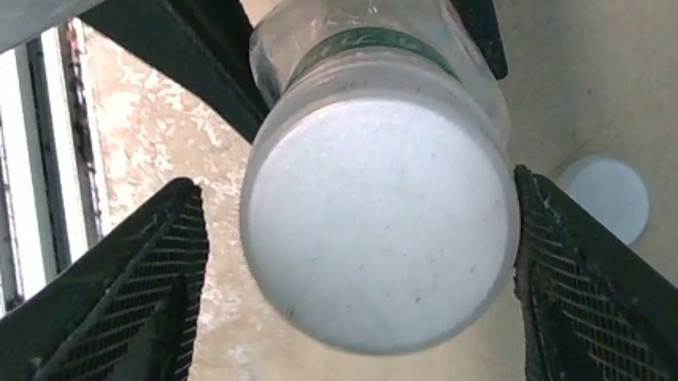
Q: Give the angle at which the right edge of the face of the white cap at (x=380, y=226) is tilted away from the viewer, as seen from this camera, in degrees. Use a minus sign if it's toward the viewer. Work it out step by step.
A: Normal (right, down, forward): [-0.07, 0.34, -0.94]
Result: 0
